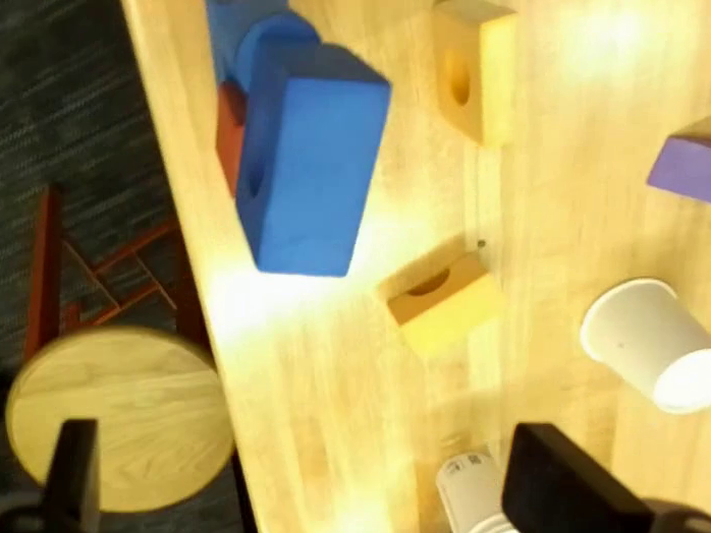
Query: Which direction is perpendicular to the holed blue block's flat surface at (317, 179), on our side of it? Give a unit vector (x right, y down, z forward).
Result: [0.21, 0.38, -0.90]
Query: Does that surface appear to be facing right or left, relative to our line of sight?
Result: Right.
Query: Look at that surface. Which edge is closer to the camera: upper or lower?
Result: Upper.
